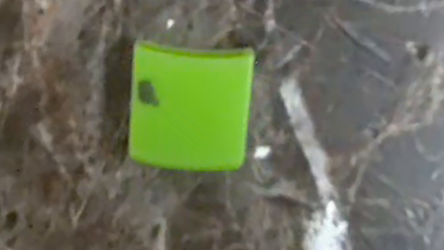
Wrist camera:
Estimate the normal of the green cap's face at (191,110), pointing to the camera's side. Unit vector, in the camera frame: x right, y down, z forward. (0.04, 0.24, -0.97)
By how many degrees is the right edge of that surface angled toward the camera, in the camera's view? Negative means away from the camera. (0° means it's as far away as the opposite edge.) 0
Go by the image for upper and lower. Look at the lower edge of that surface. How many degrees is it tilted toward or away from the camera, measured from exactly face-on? Away from the camera by 13 degrees.
